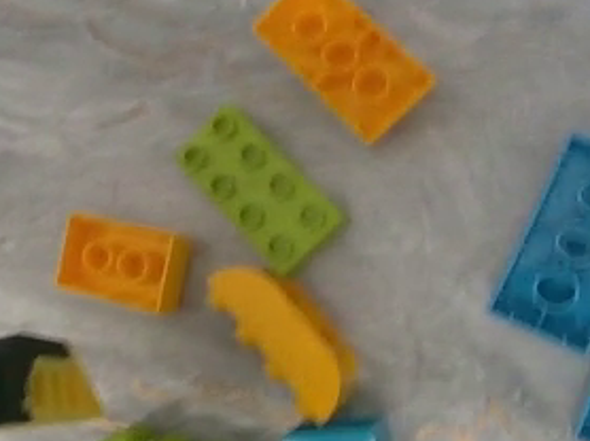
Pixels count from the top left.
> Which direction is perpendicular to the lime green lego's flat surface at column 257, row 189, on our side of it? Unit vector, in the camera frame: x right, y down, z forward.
[-0.26, -0.07, -0.96]
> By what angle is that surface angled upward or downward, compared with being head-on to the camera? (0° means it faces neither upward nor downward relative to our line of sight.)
up by 6°
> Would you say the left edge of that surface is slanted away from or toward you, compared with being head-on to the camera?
away
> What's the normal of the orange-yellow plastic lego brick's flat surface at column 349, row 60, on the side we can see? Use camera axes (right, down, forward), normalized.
[-0.28, -0.03, -0.96]
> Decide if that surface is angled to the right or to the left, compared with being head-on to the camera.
left
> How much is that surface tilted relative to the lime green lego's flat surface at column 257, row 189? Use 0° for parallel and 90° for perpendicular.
3°
